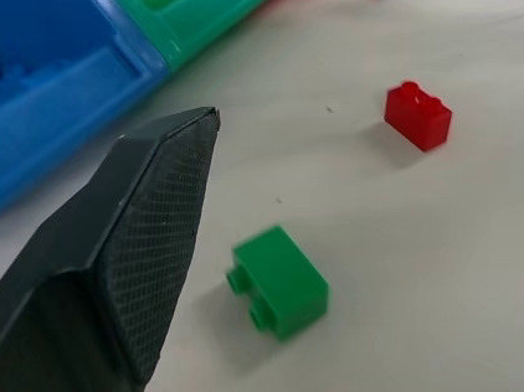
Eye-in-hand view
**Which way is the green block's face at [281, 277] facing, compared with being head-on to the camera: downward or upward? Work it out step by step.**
Normal (right, down, forward): x=-0.08, y=-0.66, z=-0.74
Result: Up

